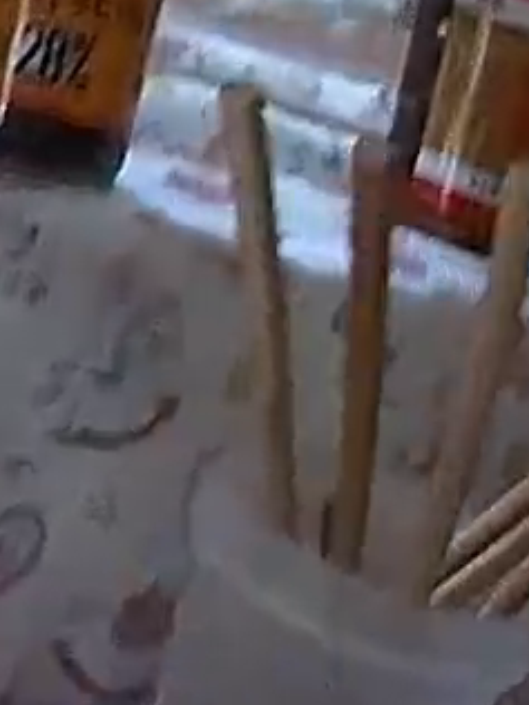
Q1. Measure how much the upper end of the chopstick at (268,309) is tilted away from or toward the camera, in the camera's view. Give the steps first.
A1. Ends: upper (237,82); lower (283,537)
Axis, lower to upper (right, down, forward): [-0.06, -0.72, -0.69]
Result: 43 degrees toward

